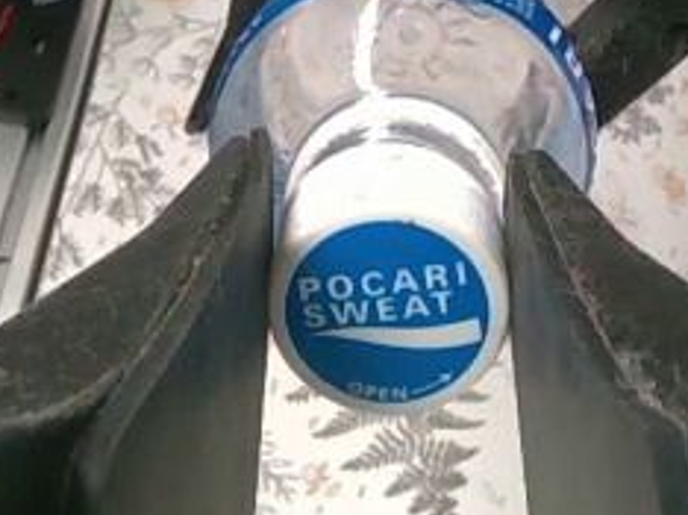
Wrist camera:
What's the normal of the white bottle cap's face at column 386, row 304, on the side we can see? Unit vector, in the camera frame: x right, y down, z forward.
[-0.07, 0.41, -0.91]
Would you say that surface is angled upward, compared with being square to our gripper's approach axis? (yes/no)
yes
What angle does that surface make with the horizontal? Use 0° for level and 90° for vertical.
57 deg
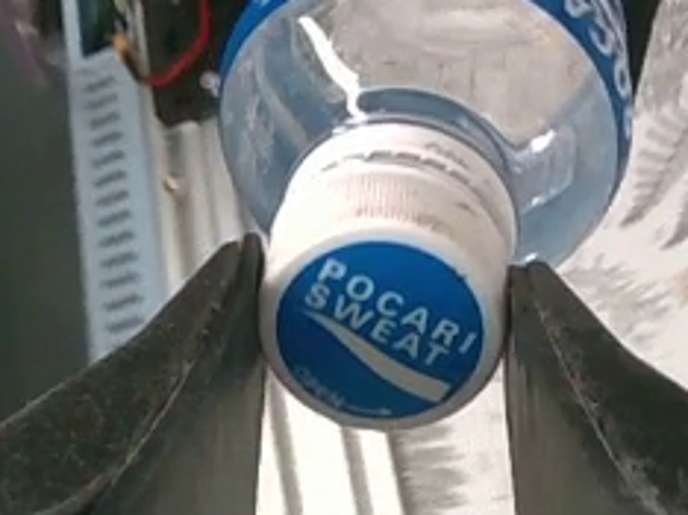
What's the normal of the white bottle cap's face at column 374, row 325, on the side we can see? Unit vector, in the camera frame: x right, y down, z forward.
[-0.13, 0.45, -0.88]
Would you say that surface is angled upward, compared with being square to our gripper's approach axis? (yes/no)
yes
